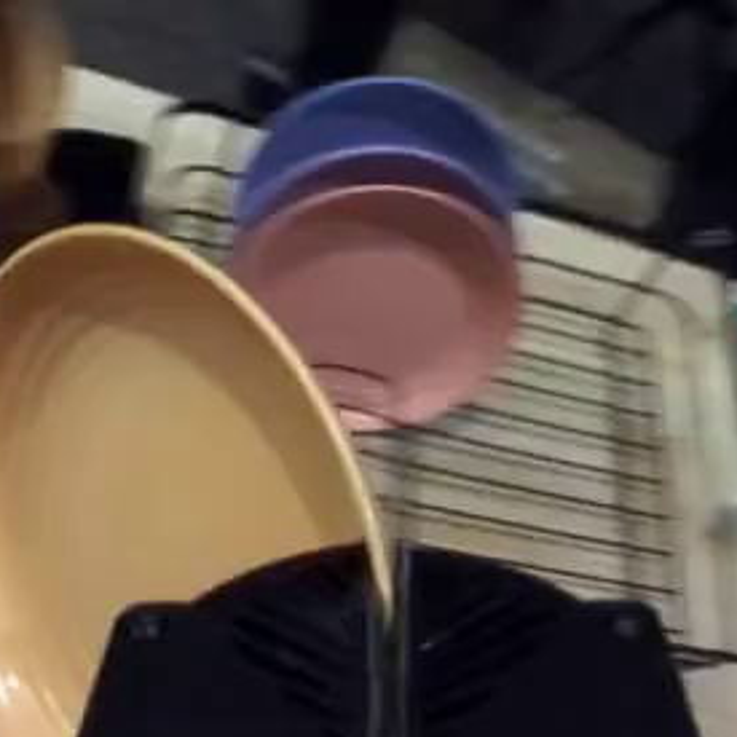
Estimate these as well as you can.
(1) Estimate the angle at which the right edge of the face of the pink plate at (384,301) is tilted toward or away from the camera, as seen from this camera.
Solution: 6° away from the camera
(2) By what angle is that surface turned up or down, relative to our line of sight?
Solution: 32° down
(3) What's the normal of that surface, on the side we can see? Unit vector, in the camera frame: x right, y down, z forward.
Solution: [0.07, 0.59, -0.81]
